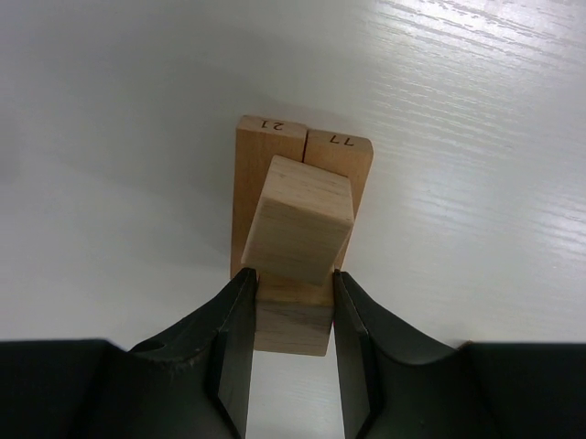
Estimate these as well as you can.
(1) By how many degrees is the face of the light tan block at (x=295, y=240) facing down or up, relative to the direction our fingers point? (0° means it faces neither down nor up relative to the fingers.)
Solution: 11° up
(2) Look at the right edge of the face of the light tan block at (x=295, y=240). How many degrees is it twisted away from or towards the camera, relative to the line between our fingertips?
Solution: 6° towards
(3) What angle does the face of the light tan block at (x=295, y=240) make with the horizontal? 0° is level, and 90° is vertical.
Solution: 3°
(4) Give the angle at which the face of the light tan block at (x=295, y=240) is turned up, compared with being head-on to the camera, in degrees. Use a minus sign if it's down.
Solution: -41
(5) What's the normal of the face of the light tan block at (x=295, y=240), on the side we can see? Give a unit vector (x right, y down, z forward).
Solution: [-0.10, 0.60, -0.79]
